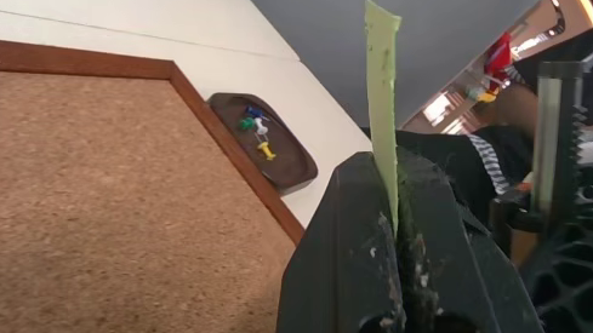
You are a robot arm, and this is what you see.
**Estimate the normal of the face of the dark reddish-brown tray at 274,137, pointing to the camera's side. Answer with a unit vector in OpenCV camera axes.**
[0.70, -0.61, -0.37]

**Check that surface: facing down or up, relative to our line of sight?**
up

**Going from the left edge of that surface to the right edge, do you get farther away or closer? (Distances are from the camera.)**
farther away

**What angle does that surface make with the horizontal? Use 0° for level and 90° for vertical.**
3°

